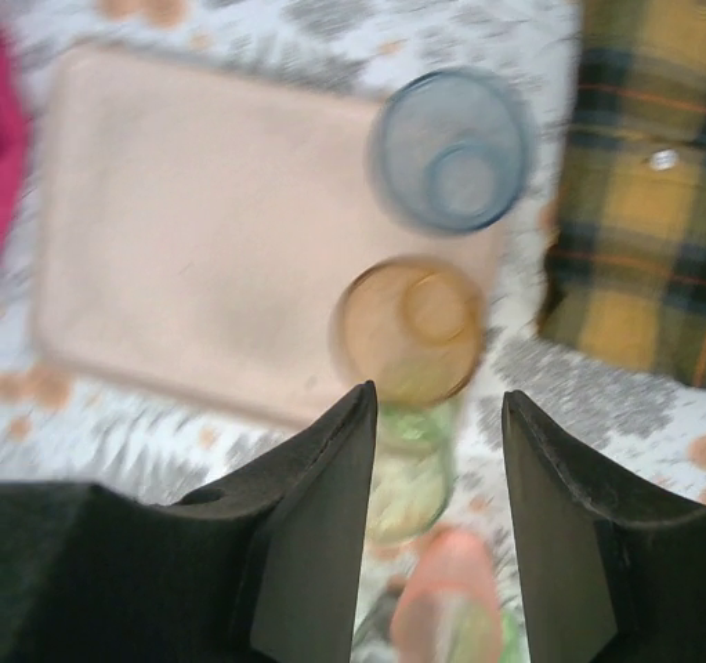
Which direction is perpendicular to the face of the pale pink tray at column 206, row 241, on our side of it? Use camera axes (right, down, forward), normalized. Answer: x=-0.27, y=0.15, z=-0.95
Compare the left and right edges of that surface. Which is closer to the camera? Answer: right
